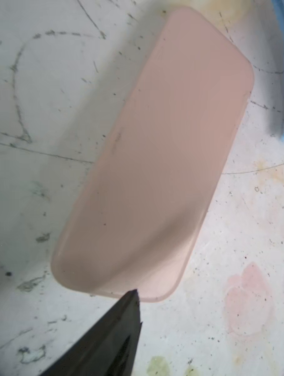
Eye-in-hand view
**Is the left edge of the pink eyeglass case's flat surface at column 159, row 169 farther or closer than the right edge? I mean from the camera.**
Closer.

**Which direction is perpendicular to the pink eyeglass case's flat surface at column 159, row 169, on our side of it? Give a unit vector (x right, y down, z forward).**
(0.15, 0.08, -0.99)

